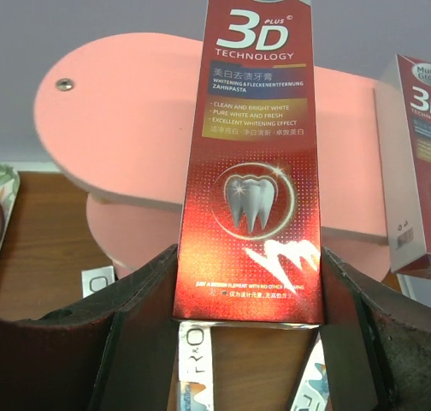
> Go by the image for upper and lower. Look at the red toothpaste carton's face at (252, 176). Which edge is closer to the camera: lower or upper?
The lower edge.
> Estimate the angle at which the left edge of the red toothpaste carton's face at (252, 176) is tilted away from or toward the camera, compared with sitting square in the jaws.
Toward the camera by 3 deg.
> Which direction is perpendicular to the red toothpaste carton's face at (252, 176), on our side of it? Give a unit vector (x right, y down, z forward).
(-0.05, -0.36, -0.93)
